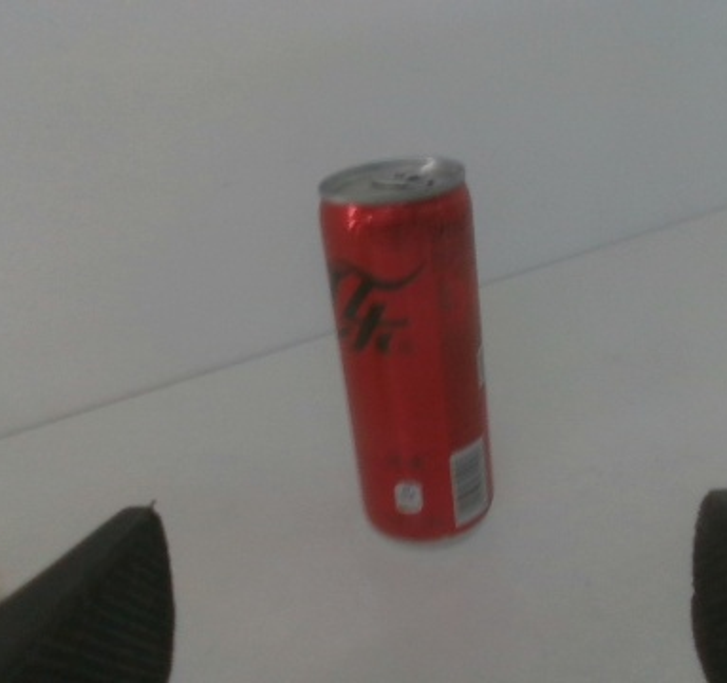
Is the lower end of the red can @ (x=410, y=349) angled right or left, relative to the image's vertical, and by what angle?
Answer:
5 degrees right
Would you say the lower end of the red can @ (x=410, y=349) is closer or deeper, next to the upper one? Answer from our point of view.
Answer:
Deeper
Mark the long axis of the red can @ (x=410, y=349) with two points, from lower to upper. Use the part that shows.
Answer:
(x=428, y=540) and (x=392, y=160)
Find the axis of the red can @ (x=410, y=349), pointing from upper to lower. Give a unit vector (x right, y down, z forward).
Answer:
(0.11, 0.89, 0.44)
